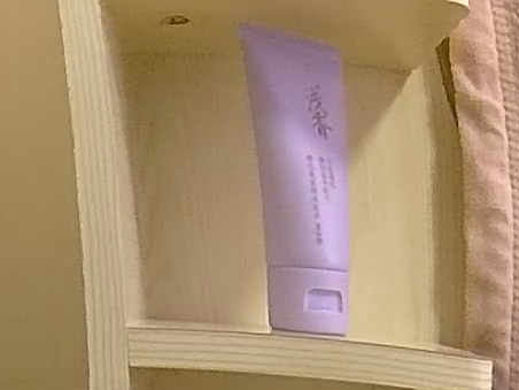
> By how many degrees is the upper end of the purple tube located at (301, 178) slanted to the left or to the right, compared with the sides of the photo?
left by 4°
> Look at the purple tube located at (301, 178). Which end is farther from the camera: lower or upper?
upper
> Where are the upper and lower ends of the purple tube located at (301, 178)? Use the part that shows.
(286, 26) and (305, 332)
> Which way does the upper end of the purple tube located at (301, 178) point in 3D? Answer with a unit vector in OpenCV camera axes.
x=0.00, y=-0.98, z=0.19
